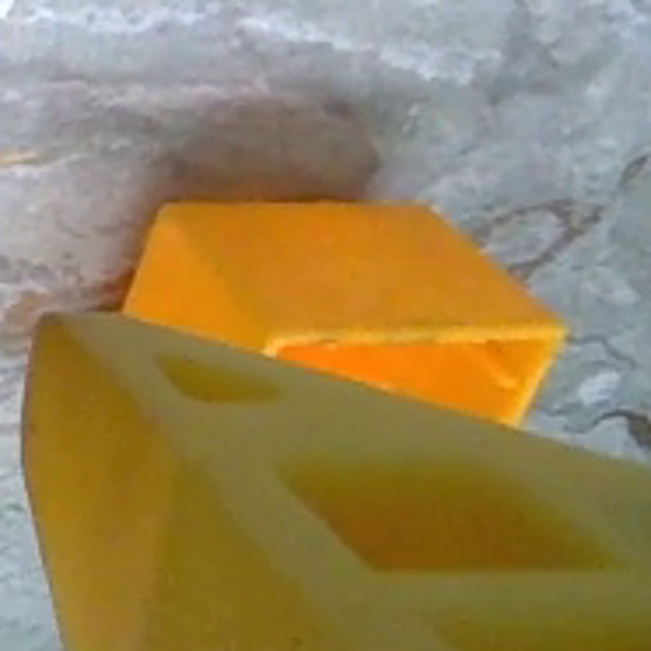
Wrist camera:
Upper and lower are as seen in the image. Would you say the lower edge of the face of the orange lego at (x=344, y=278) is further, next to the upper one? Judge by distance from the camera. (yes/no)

No

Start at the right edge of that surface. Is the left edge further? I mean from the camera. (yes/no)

No

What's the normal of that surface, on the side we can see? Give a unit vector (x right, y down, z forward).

[0.33, -0.78, -0.53]

